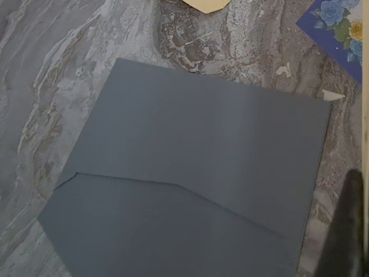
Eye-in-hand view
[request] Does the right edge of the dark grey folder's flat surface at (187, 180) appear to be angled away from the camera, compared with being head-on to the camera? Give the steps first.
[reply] Normal (right, down, forward): [-0.58, -0.10, -0.81]
Result: no
